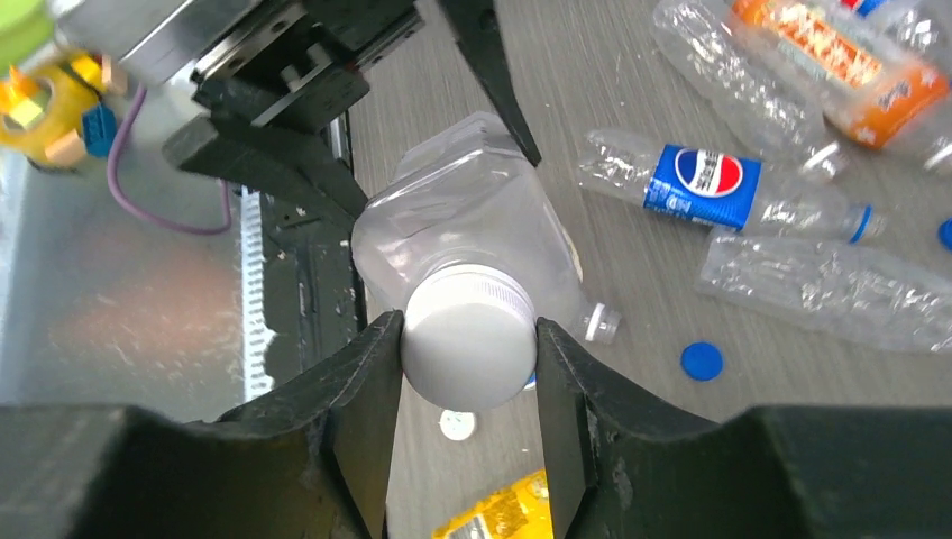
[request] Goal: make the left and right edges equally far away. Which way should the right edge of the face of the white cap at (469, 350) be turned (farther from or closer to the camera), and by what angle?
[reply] Turn it 1° farther from the camera
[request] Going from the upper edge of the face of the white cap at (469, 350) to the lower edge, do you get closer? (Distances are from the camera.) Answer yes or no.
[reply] No
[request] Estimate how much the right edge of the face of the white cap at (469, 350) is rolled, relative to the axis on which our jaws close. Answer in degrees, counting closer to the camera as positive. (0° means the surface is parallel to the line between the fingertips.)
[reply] 0
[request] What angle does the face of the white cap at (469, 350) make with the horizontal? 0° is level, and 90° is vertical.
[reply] 39°
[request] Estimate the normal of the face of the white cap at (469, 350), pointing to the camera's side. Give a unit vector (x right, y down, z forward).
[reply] [-0.01, 0.34, -0.94]
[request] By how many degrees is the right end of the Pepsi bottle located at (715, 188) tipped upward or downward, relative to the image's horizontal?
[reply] 14° down
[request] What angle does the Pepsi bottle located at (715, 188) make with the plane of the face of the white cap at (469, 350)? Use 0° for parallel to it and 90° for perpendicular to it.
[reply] 22°
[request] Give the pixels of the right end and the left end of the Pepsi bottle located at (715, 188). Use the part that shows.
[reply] (882, 229) and (580, 155)
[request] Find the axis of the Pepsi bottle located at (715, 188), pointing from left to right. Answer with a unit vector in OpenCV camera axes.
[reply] [0.91, 0.30, -0.30]
